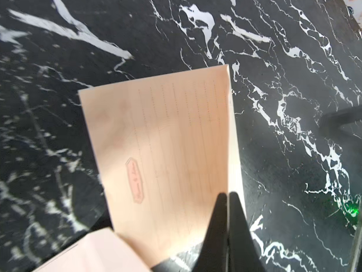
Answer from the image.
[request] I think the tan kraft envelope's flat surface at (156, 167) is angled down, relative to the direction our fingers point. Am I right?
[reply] No
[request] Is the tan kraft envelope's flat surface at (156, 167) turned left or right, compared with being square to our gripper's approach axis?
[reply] Right
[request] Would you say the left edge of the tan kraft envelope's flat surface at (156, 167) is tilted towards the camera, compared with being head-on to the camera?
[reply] Yes
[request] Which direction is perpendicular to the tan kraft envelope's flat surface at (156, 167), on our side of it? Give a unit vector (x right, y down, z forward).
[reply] (0.26, 0.05, -0.97)
